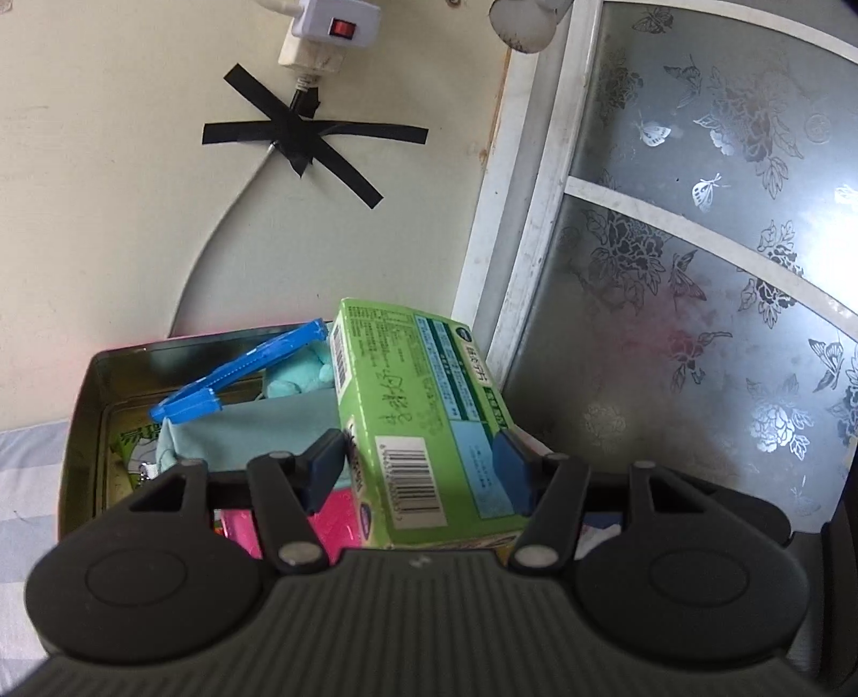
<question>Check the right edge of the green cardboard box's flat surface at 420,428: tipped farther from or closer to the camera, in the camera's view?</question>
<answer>farther</answer>
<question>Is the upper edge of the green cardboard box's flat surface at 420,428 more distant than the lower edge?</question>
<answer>yes</answer>
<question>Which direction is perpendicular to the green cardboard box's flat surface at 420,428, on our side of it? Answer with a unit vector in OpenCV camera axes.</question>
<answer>[0.43, -0.65, -0.63]</answer>
